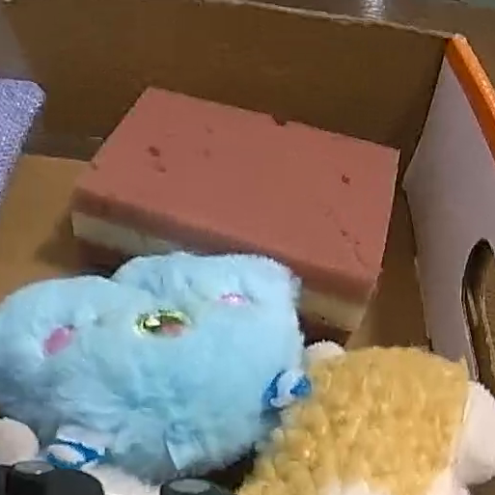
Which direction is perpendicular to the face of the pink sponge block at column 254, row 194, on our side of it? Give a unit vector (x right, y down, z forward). [0.11, -0.73, -0.68]
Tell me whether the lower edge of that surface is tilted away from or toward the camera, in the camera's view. toward
